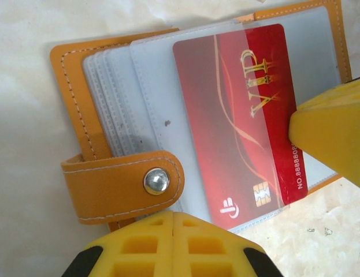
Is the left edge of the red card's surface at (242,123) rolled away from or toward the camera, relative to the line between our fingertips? Toward.
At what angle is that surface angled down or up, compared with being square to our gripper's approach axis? 24° up.
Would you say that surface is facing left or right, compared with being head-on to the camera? Right.
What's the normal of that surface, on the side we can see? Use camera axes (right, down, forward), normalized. x=0.33, y=0.03, z=-0.94
